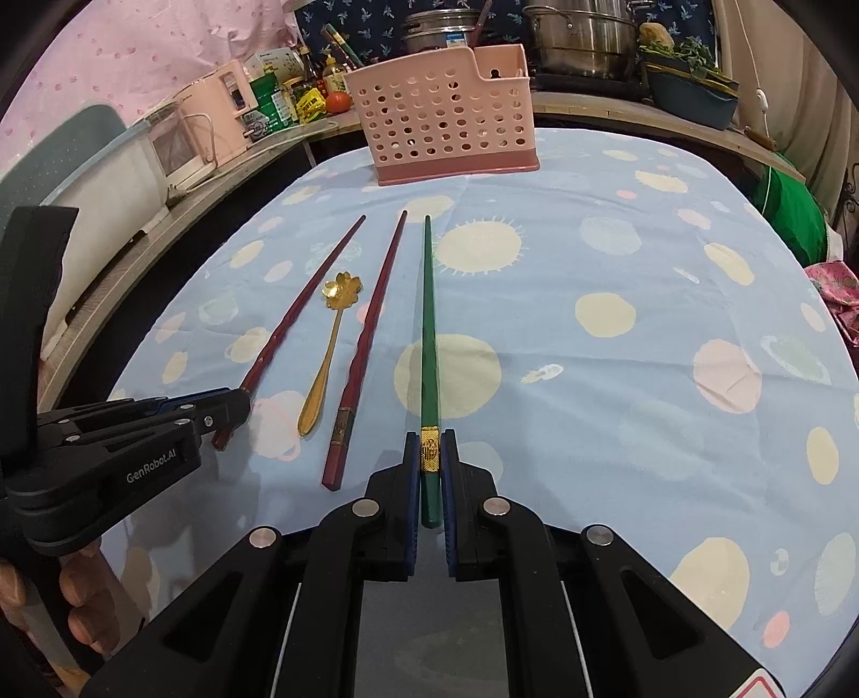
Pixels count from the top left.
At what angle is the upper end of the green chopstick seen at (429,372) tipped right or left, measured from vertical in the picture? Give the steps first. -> Ends: upper (427,216); lower (432,528)
Result: left by 1 deg
